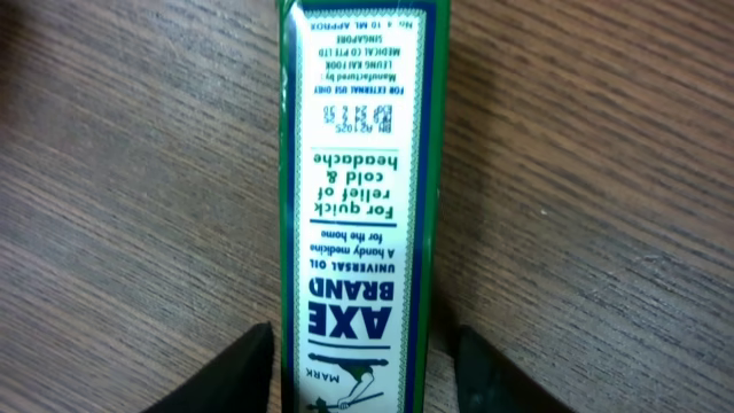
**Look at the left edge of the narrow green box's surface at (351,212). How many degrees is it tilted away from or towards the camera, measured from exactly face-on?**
away by 6°

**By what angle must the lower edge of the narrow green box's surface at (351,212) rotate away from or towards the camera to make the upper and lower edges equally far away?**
turn it towards the camera by 9°

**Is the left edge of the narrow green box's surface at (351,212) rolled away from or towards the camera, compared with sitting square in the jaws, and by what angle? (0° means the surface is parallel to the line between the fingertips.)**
away by 4°

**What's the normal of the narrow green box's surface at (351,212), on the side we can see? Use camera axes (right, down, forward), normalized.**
x=-0.06, y=0.15, z=-0.99

